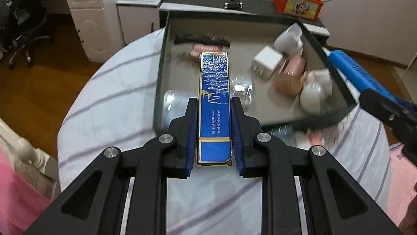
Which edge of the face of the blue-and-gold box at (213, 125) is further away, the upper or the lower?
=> The upper edge.
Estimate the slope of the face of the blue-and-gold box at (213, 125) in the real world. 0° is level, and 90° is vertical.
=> 17 degrees.
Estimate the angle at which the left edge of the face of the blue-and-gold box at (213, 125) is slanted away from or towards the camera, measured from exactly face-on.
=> Away from the camera by 2 degrees.
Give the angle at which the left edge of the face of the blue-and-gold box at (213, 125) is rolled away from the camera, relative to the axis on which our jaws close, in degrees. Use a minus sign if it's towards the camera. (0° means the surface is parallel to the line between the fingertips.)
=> 4
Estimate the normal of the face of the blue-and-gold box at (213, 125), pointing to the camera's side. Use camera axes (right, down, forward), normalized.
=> (-0.07, -0.23, -0.97)
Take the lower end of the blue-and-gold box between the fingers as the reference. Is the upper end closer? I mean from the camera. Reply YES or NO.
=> NO
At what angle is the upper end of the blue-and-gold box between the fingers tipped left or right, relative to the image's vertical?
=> Right by 2 degrees.
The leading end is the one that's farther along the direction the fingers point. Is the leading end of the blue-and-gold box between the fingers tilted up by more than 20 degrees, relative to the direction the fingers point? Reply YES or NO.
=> YES
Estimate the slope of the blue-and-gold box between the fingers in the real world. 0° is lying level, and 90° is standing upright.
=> 15 degrees.
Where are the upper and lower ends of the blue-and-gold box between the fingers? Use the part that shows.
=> (216, 52) and (212, 165)
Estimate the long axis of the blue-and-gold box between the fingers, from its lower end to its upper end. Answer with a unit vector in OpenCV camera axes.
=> (0.05, -0.97, 0.23)
